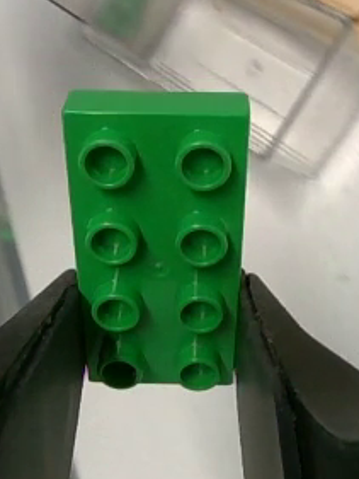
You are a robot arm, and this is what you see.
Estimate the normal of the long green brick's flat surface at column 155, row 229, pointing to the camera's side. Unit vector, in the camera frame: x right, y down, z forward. (-0.05, 0.52, -0.85)
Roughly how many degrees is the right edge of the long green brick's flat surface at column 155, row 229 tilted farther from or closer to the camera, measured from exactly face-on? closer by 6 degrees
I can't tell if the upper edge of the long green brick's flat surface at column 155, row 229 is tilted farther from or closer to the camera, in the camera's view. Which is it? closer
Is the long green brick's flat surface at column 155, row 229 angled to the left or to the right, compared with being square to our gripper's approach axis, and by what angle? left by 2 degrees
